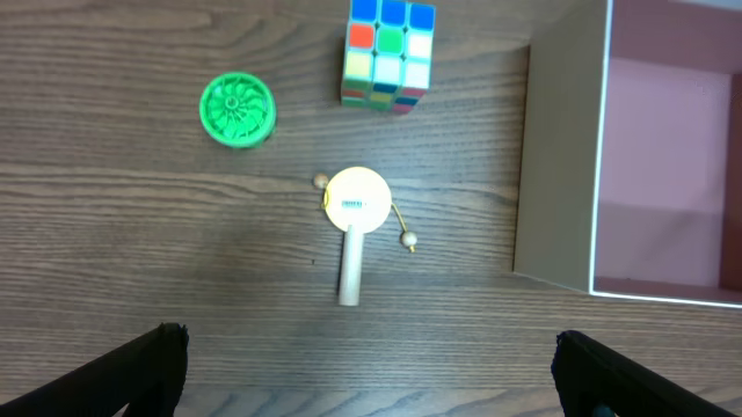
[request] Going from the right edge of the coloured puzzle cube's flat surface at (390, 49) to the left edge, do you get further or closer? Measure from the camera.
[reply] closer
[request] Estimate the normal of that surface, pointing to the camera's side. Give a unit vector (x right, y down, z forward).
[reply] [0.11, -0.02, -0.99]
